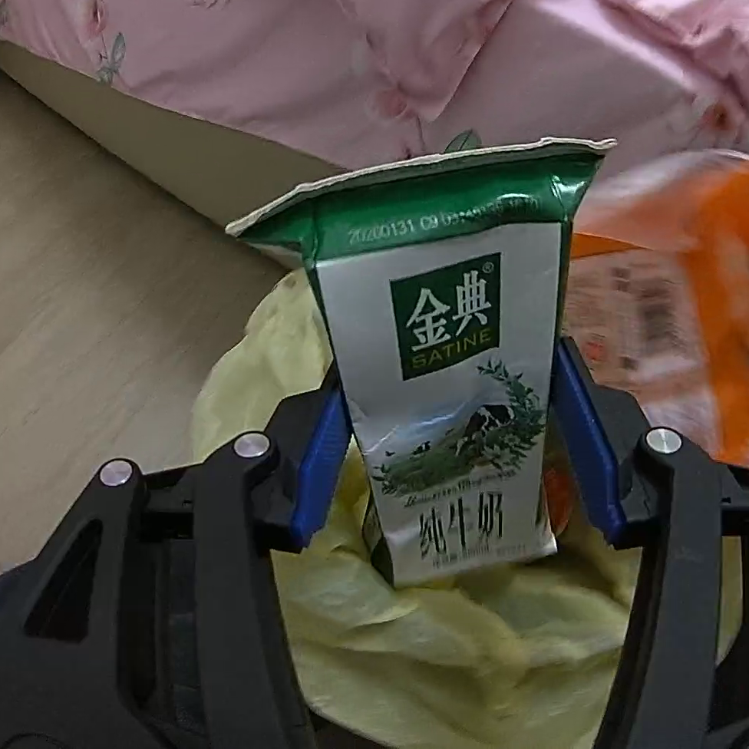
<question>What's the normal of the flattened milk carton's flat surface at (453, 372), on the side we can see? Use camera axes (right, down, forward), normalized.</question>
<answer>[0.10, 0.55, -0.83]</answer>
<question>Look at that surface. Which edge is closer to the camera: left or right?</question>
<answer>left</answer>
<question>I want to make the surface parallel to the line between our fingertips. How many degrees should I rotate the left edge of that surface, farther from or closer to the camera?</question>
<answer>turn it farther from the camera by 14 degrees</answer>
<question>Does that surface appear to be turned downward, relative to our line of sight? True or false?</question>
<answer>true</answer>
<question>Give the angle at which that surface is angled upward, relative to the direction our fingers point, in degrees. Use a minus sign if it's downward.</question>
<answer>-3</answer>
